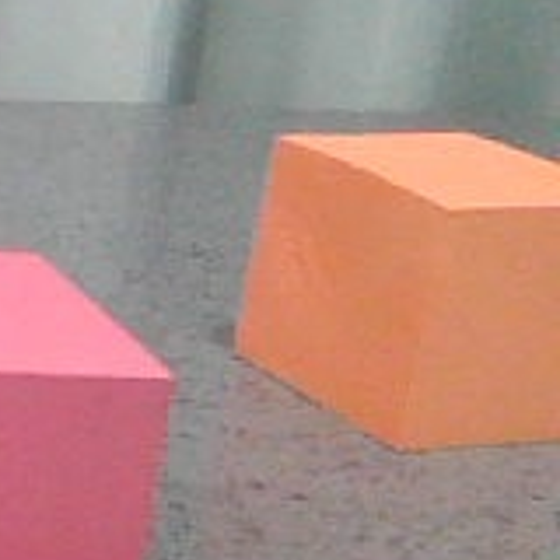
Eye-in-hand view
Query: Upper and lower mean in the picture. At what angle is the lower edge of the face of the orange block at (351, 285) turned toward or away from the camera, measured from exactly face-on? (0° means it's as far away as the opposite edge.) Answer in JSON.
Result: {"direction": "away", "degrees": 5}
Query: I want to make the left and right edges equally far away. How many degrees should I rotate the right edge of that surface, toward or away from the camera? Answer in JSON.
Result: {"turn": "away", "degrees": 48}
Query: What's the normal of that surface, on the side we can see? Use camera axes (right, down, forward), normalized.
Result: [-0.77, 0.05, -0.64]
